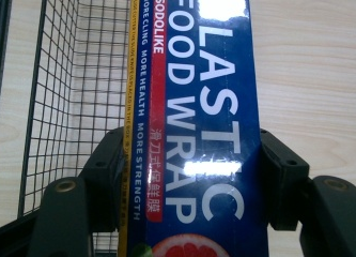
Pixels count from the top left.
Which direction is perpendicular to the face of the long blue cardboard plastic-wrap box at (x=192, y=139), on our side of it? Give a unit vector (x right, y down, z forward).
x=0.18, y=-0.22, z=-0.96
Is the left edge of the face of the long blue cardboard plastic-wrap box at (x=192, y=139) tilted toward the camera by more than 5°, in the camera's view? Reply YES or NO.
YES
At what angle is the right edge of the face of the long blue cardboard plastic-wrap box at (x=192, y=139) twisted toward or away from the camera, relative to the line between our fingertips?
away from the camera by 7°
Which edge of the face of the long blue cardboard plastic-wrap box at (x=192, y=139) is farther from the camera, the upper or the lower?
the upper edge
